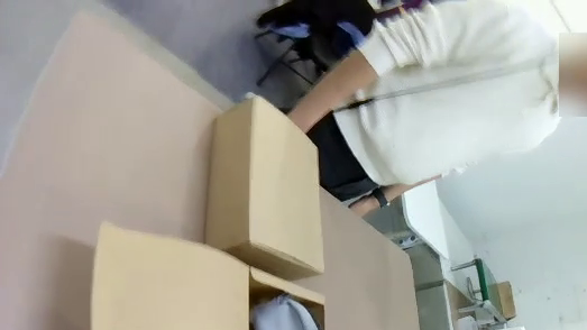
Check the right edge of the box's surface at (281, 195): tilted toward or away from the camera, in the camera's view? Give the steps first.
Normal (right, down, forward): (0.80, -0.32, -0.50)
Result: Away
